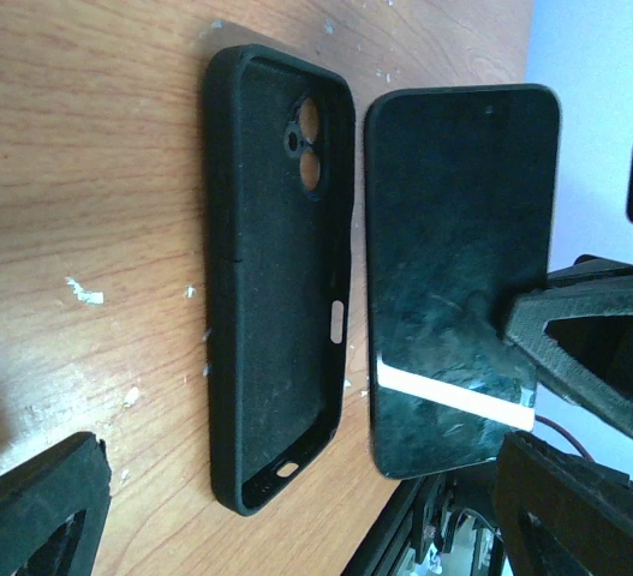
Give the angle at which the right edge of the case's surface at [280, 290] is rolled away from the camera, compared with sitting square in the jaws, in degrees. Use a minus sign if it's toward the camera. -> 59
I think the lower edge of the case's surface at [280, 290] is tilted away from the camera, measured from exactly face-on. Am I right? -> yep
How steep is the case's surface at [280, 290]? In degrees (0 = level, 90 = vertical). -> 0 degrees
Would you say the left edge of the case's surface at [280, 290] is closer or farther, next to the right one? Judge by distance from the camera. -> closer
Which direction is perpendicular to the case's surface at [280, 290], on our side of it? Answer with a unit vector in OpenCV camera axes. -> (0.87, 0.13, -0.47)
